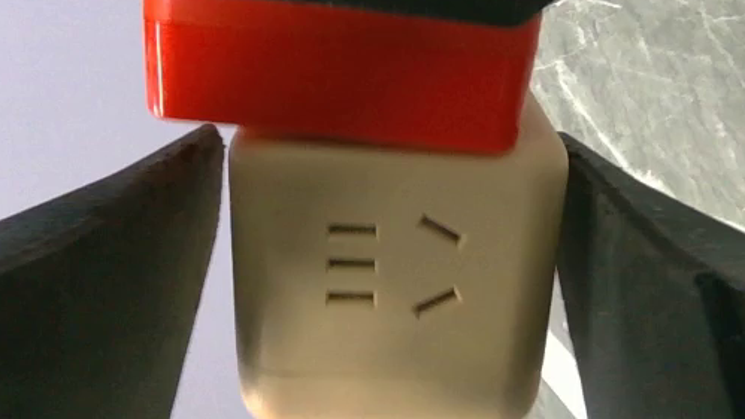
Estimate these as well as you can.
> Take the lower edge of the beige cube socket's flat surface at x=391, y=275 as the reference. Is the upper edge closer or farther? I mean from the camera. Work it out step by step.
Normal (right, down, forward): (-0.02, 0.46, -0.89)
Result: Closer.
